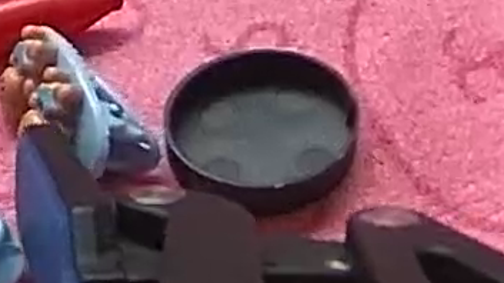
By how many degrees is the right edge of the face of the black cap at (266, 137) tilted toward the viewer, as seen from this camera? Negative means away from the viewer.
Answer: -2
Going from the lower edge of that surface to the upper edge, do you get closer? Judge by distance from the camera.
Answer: no
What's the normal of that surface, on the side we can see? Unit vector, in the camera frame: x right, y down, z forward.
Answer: x=0.02, y=-0.67, z=-0.74
